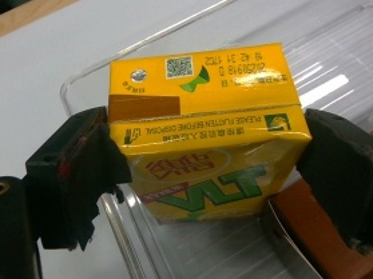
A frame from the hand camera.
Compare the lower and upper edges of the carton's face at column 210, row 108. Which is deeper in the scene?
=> upper
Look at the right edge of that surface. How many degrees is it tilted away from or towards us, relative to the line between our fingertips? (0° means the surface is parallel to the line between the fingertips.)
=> towards by 5 deg
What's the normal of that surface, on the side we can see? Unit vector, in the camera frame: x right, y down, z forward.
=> (-0.05, -0.34, -0.94)
